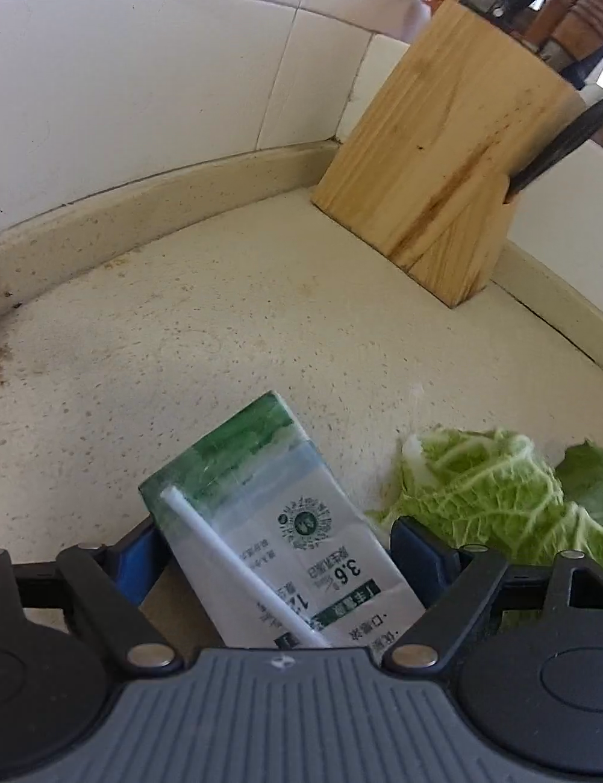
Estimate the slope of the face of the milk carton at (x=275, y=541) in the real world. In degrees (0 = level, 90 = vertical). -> 31 degrees
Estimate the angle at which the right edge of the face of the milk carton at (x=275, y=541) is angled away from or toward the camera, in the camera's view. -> Toward by 11 degrees
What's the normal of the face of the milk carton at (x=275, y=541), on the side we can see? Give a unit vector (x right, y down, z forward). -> [-0.14, -0.37, -0.92]
